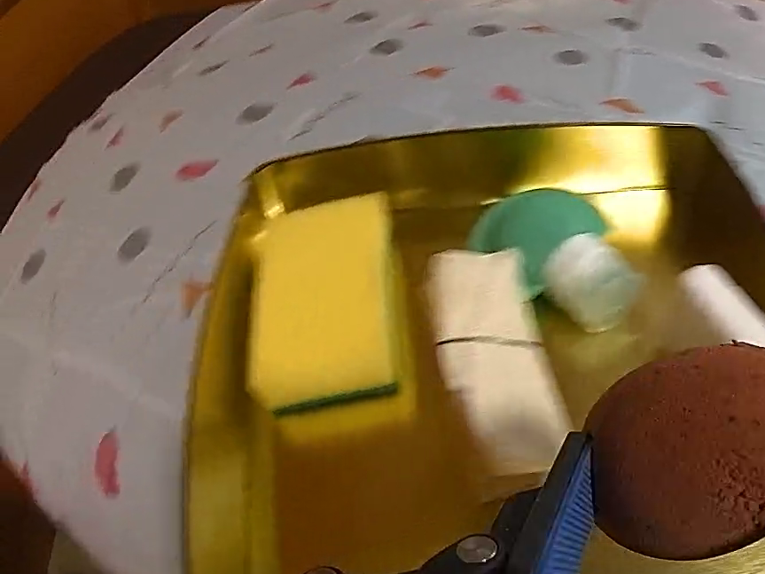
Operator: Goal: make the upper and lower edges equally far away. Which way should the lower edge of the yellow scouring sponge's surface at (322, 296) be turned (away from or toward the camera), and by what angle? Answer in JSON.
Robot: {"turn": "away", "degrees": 34}
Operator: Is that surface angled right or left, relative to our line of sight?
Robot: Left.
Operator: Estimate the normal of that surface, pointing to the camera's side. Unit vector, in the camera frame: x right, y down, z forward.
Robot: (-0.20, -0.55, -0.81)
